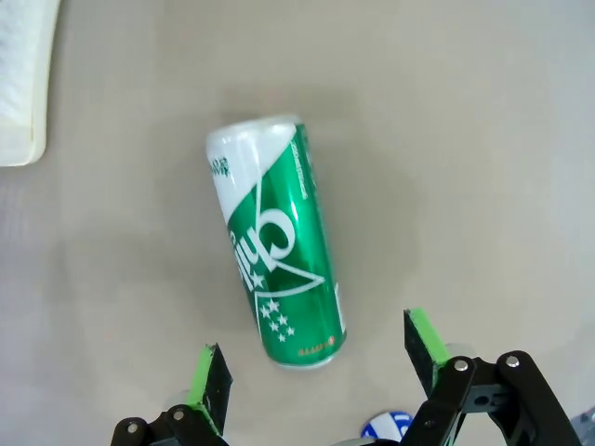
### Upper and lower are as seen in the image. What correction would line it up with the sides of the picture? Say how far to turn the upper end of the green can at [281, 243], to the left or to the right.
turn it 14° to the right

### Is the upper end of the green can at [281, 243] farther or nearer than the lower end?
nearer

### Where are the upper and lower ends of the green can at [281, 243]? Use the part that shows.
[250, 119] and [312, 367]

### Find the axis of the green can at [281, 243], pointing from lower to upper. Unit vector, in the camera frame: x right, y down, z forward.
[-0.21, -0.94, -0.26]

